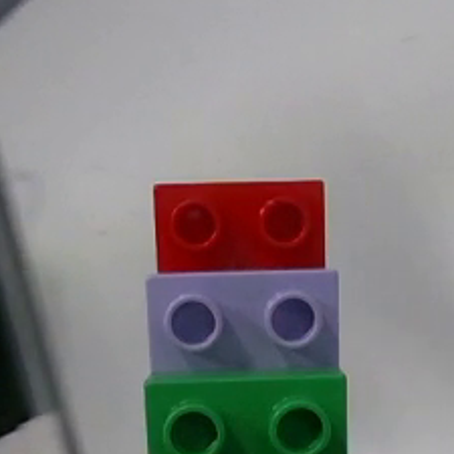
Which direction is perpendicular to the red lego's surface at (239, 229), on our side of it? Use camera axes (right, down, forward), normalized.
(-0.02, -0.06, -1.00)
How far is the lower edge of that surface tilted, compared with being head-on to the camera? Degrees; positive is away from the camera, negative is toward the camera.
-3
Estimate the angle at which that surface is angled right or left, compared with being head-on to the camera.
0 degrees
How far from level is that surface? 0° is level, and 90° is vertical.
41 degrees
